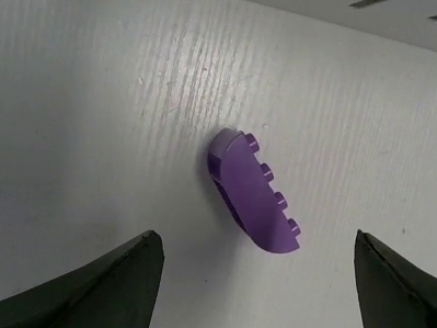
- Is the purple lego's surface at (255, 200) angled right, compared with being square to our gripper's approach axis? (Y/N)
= Y
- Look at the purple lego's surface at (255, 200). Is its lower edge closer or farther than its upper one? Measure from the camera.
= farther
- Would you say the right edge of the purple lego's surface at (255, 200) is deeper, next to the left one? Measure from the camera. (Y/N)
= Y
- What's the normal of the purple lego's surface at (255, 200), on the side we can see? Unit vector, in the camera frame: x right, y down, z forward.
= [0.20, 0.10, -0.97]
